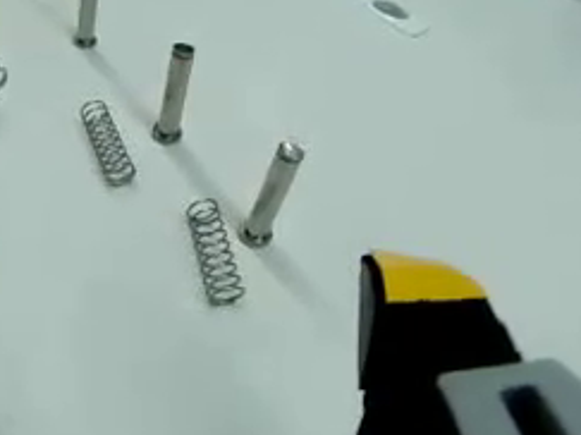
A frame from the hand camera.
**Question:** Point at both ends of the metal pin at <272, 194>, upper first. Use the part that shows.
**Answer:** <294, 142> and <250, 245>

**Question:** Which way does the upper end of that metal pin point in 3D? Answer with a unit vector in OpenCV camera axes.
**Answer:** x=0.30, y=-0.63, z=-0.72

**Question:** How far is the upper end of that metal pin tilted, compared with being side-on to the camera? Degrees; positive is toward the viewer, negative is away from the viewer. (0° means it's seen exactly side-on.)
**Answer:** 45

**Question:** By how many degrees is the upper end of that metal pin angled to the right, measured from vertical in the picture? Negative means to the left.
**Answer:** 23

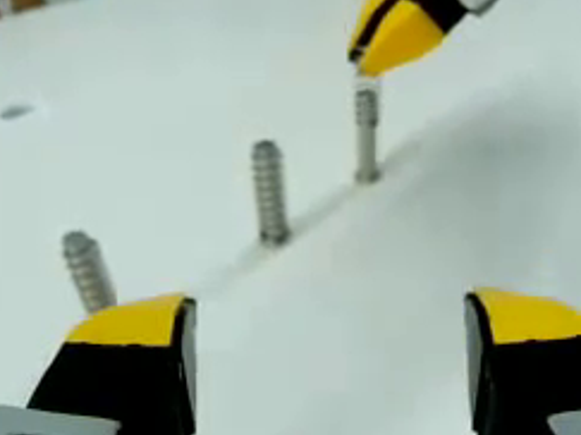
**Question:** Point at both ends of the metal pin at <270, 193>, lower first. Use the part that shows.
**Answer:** <275, 245> and <265, 141>

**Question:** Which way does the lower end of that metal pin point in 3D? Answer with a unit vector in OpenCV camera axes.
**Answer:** x=0.06, y=0.80, z=0.60

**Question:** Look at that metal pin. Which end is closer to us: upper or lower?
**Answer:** upper

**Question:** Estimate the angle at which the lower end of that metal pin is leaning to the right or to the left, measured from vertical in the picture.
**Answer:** right by 5°

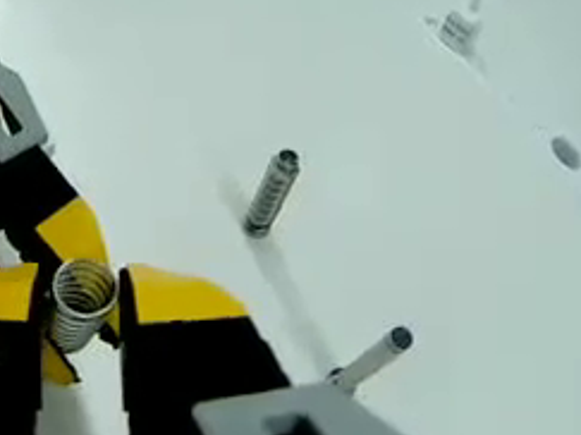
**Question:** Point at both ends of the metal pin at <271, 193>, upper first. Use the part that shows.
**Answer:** <291, 151> and <250, 235>

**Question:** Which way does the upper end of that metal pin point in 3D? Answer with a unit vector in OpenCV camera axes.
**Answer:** x=0.32, y=-0.59, z=-0.74

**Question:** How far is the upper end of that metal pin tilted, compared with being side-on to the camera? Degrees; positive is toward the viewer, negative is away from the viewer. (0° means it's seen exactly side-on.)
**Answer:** 47

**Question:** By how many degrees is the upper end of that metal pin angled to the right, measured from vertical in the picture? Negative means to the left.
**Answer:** 26

